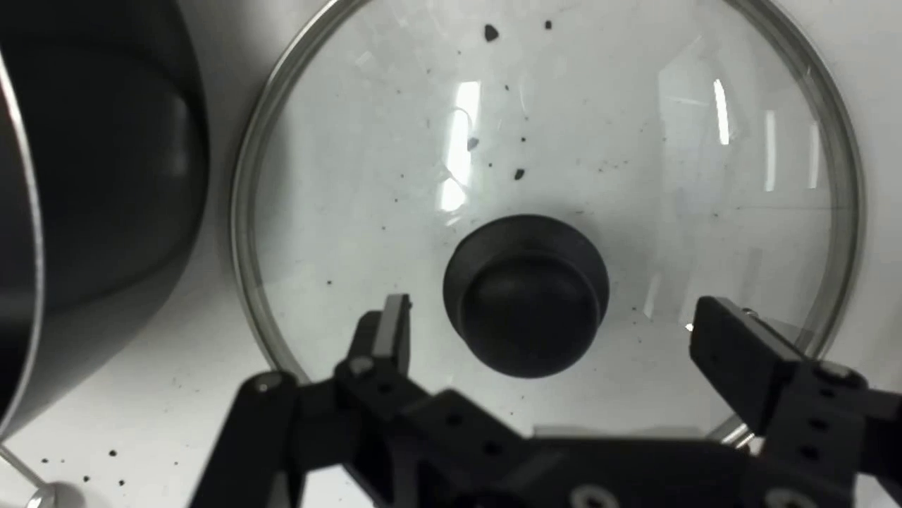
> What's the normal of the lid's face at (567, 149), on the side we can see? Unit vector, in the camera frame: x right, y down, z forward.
(-0.10, 0.33, -0.94)
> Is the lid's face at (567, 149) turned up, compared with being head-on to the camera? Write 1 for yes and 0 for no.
0
